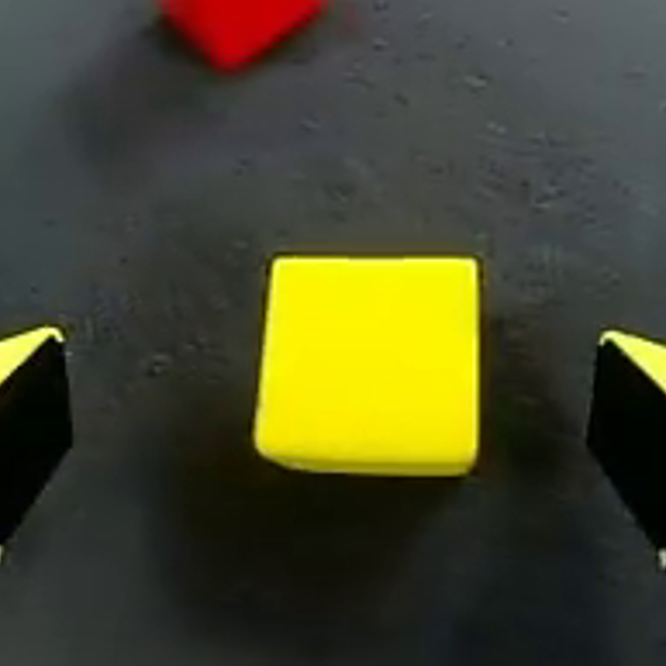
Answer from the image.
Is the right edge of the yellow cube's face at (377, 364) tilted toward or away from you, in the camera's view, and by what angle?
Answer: 3 degrees toward
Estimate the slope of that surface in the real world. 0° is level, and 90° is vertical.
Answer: 1 degree
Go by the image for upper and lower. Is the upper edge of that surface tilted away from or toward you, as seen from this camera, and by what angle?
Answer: 13 degrees away
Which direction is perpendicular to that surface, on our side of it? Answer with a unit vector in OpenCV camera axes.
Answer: x=-0.11, y=-0.26, z=-0.96
